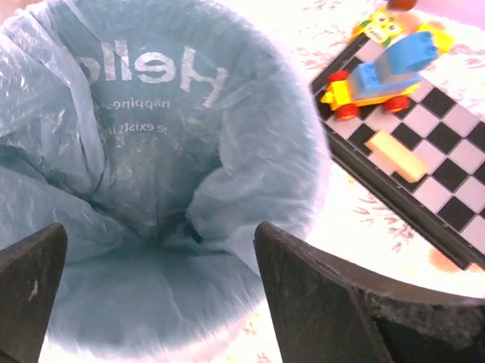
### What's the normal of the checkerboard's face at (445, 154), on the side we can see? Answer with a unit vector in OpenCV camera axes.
(0.17, -0.21, -0.96)

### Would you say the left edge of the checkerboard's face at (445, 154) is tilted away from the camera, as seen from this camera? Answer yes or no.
no

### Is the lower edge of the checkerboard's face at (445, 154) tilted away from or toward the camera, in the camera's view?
toward

